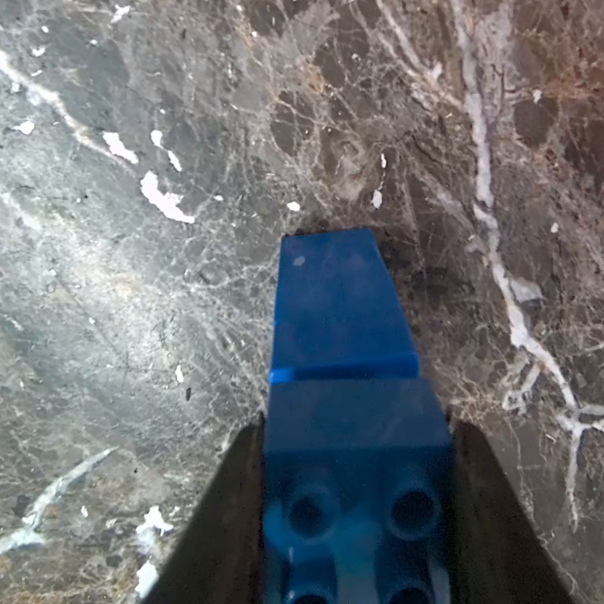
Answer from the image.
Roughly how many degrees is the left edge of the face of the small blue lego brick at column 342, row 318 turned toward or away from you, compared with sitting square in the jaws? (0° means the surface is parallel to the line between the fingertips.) 2 degrees away
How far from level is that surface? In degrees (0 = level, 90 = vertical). 89 degrees
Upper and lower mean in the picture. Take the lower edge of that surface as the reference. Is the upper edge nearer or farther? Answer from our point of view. Farther
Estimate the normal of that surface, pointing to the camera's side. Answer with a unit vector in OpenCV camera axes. [-0.06, -0.88, -0.46]
